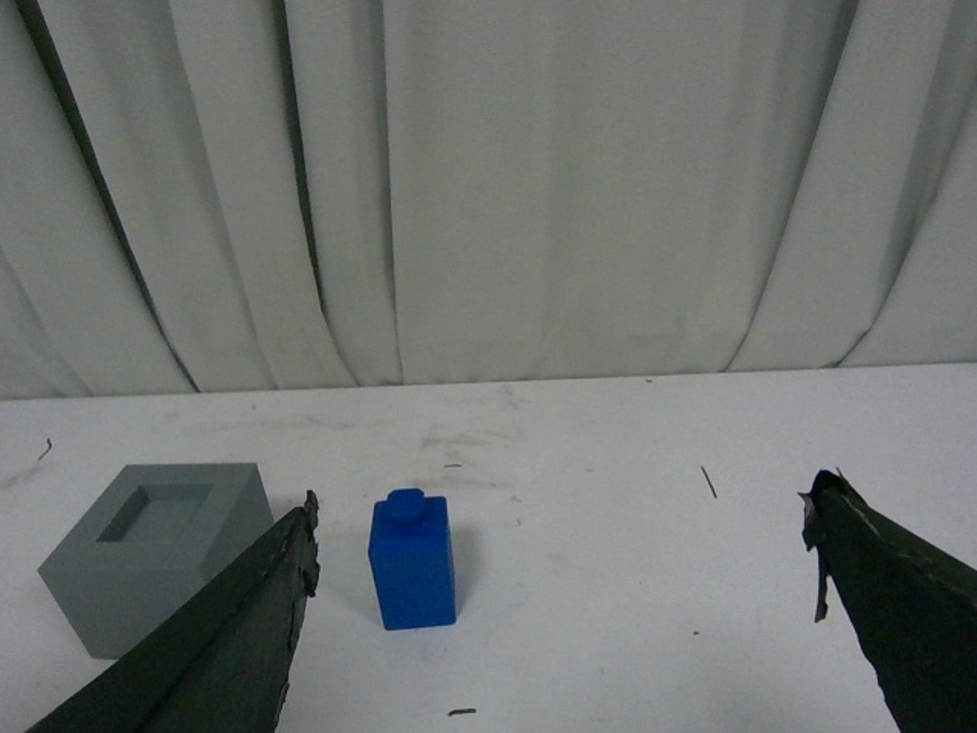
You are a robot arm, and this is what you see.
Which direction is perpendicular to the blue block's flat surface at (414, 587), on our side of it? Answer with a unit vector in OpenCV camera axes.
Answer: x=0.08, y=0.50, z=-0.86
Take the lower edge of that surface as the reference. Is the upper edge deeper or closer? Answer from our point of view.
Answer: closer
